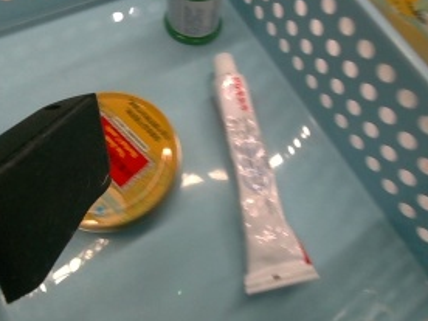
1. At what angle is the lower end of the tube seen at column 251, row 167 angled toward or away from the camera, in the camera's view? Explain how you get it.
Ends: lower column 283, row 287; upper column 222, row 53
Axis, upper to lower (right, down, forward): (0.21, 0.93, -0.29)
Result: 16 degrees toward
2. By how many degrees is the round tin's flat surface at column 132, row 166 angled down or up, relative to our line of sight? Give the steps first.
Normal (right, down, forward): (0.04, -0.31, -0.95)
Result: 18 degrees up
